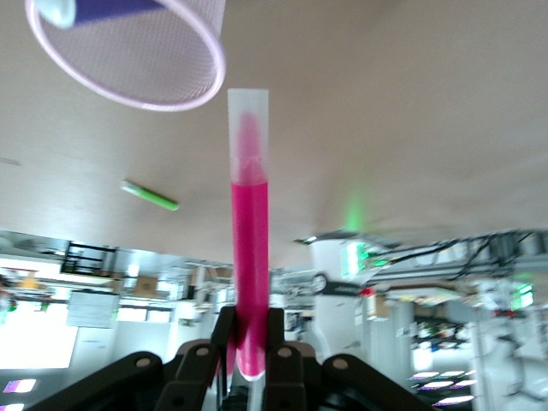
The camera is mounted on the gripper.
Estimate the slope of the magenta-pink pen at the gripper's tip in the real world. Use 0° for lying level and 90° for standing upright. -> 53°
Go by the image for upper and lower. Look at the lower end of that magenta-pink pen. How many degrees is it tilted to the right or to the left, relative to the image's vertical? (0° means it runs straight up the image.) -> to the right by 1°
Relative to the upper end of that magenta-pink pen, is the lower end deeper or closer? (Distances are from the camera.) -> deeper
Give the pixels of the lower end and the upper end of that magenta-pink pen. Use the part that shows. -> [253, 380] and [247, 89]
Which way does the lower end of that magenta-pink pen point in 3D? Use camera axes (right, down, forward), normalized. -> x=0.00, y=0.95, z=0.30
